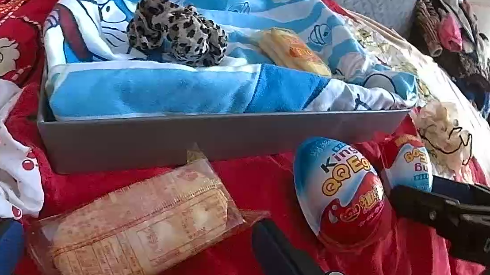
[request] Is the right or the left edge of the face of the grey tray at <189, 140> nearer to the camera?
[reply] the left edge
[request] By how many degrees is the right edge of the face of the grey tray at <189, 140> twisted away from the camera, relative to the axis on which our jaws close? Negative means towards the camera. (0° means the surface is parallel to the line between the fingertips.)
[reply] 8
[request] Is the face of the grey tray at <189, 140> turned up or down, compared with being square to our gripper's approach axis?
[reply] down
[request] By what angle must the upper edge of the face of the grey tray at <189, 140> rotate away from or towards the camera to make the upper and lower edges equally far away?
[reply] turn it 49 degrees away from the camera
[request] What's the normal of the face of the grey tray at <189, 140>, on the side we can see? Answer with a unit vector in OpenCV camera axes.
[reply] (0.38, 0.72, -0.58)
